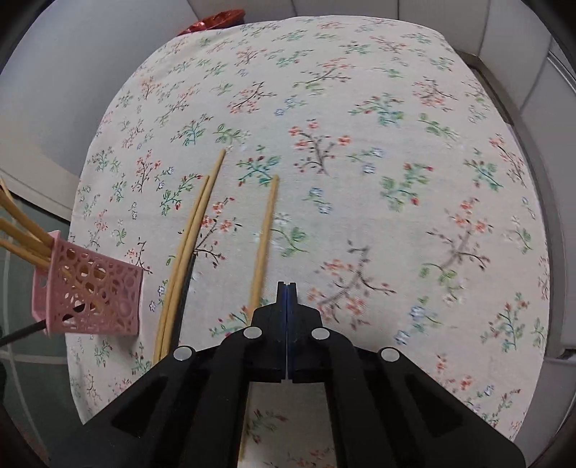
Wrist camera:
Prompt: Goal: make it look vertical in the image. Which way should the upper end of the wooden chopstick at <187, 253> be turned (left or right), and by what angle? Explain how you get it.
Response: Ends: upper <225, 150>; lower <163, 359>
Result: Turn it left by 16°.

